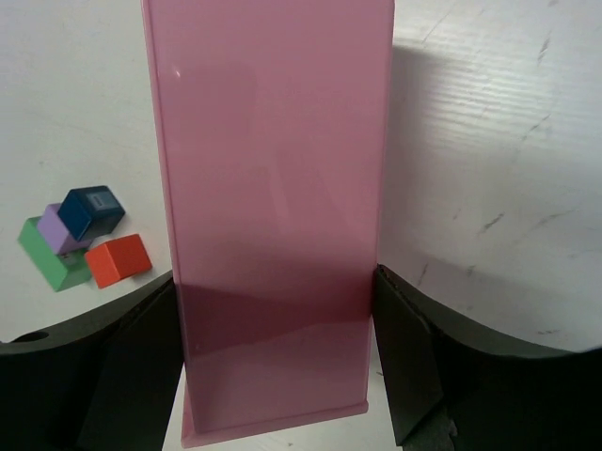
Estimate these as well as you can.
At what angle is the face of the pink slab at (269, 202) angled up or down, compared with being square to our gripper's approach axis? Up by 34°
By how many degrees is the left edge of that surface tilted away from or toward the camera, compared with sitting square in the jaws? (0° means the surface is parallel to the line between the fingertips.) Toward by 10°
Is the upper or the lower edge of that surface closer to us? Upper
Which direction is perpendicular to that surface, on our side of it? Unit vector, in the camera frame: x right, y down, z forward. x=0.18, y=0.28, z=-0.94
